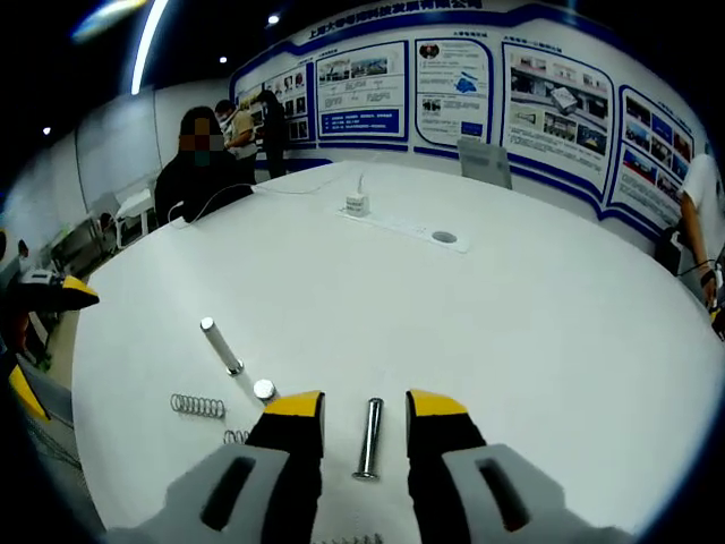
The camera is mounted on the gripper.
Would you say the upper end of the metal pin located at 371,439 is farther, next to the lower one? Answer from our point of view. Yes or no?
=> yes
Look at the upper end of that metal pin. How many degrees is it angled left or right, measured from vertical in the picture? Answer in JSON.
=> {"direction": "right", "degrees": 9}
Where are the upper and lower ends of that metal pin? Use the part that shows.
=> 377,398 and 364,479
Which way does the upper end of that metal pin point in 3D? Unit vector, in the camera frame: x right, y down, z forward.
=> [0.15, -0.49, 0.86]
